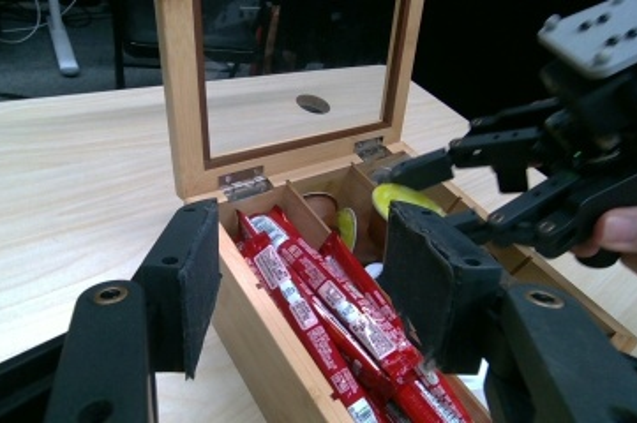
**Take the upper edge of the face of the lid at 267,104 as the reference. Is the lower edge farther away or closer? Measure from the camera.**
Farther away

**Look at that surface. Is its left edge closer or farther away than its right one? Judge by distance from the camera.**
Closer

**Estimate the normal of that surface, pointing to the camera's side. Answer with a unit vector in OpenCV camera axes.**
x=0.67, y=0.44, z=-0.60

